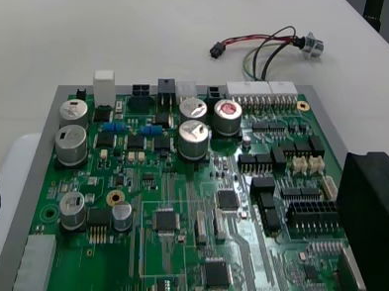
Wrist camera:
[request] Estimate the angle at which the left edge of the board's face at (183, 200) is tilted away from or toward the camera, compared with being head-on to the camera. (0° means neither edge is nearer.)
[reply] toward the camera by 4°
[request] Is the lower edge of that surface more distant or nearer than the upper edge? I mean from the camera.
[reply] nearer
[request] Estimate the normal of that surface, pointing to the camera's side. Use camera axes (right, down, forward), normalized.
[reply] x=0.07, y=-0.66, z=-0.75
